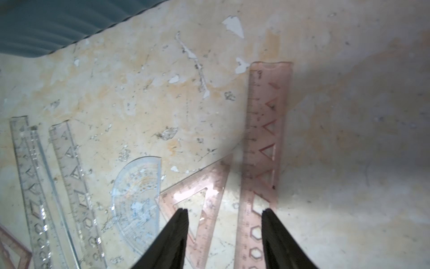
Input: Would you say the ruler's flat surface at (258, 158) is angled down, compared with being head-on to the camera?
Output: yes
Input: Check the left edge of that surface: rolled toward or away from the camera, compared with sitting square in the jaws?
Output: away from the camera
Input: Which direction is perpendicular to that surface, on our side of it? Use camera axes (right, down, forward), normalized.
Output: x=-0.25, y=0.14, z=-0.96
